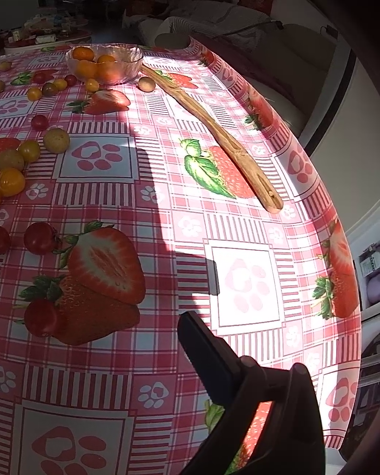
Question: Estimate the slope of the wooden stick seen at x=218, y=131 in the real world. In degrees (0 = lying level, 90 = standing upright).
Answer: 0 degrees

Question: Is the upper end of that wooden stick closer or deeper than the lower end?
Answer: deeper

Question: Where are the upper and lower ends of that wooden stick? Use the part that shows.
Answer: x=141, y=65 and x=277, y=213

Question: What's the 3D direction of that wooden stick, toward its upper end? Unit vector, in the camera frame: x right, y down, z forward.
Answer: [-0.40, -0.85, 0.33]

